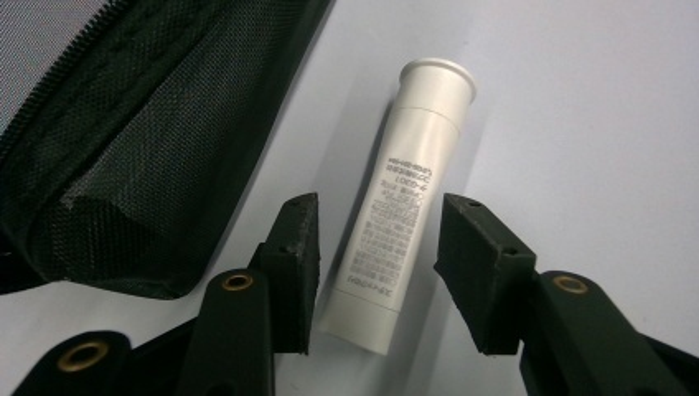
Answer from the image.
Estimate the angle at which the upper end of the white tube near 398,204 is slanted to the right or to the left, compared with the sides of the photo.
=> Right by 18 degrees.
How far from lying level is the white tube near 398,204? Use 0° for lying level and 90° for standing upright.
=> 1 degree.
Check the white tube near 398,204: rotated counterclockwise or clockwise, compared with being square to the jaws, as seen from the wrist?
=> CW.
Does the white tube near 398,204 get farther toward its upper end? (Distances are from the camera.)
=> Yes.
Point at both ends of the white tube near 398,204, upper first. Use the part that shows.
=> 443,60 and 353,344
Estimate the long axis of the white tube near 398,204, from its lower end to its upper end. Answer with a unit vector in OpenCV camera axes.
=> (0.33, -0.91, 0.26)
